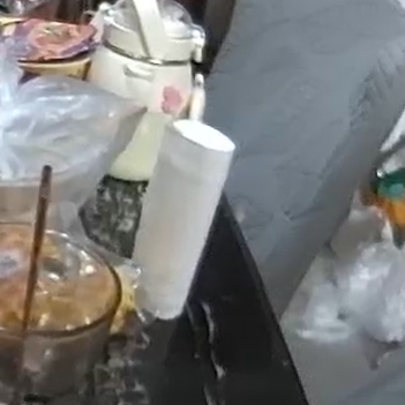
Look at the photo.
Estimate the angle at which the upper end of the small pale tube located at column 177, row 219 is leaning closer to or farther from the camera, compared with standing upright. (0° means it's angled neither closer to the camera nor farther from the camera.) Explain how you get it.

Ends: upper column 198, row 121; lower column 152, row 317
Axis, lower to upper (right, down, forward): (0.23, -0.89, -0.41)
Up: (0.27, -0.86, -0.43)
Result: 2 deg farther

